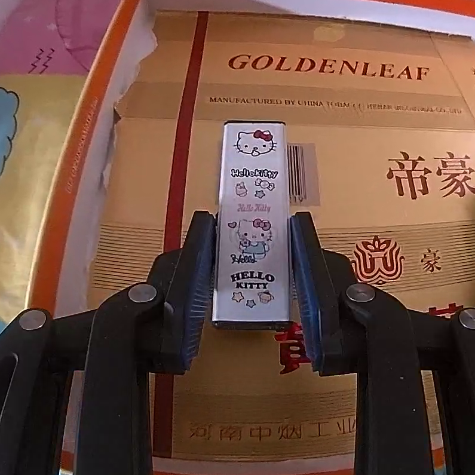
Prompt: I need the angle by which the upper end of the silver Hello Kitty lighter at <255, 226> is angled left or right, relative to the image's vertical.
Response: 0°

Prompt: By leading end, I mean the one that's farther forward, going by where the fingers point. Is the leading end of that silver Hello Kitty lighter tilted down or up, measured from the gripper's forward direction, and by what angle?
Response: 35° up

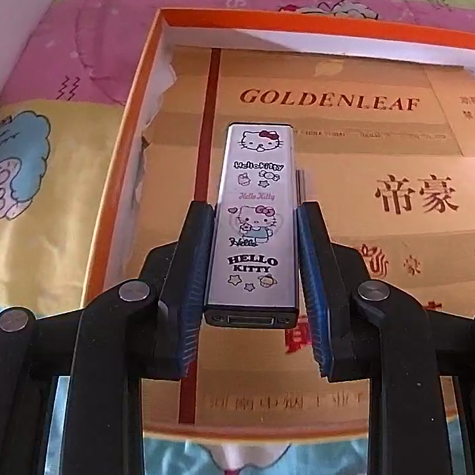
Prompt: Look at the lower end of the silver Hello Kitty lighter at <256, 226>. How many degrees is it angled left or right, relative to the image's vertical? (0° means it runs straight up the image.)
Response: 3° left

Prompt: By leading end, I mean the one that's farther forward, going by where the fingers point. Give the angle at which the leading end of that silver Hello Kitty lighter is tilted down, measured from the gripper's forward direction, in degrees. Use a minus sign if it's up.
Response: -24

